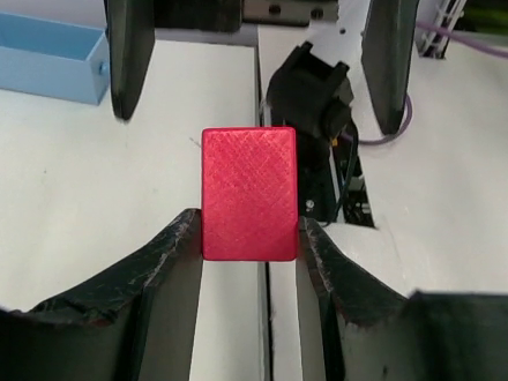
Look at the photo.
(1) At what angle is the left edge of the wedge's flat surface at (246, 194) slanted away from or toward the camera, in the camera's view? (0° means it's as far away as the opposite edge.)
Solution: Away from the camera by 3°
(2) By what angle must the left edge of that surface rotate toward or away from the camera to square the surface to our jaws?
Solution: Turn it toward the camera by 1°
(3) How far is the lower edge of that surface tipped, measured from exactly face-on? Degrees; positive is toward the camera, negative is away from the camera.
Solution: 7
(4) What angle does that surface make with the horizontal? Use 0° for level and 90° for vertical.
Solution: 32°
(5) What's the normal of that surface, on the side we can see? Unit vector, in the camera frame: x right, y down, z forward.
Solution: x=-0.04, y=-0.12, z=-0.99
